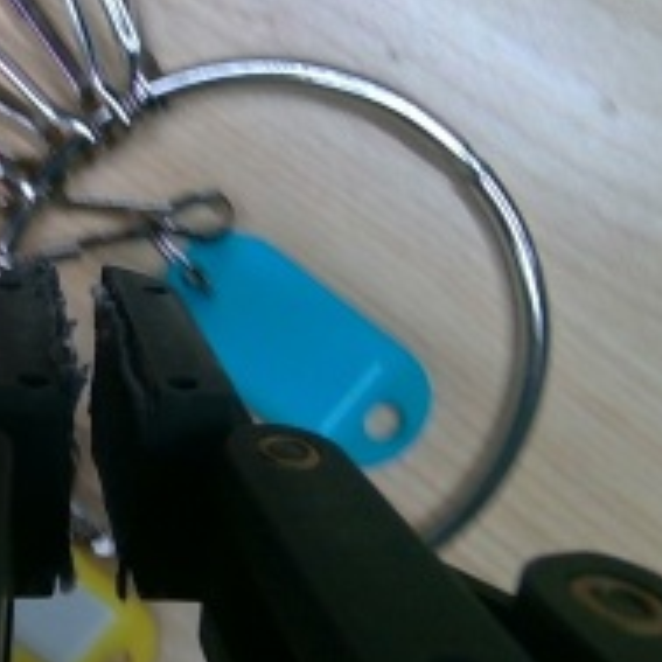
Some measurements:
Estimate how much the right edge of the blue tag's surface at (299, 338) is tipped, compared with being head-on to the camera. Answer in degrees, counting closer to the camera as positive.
-15
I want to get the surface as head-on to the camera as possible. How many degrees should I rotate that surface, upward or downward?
Turn it 7° upward.
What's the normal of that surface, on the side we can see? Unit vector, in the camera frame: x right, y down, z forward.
(0.29, 0.10, -0.95)
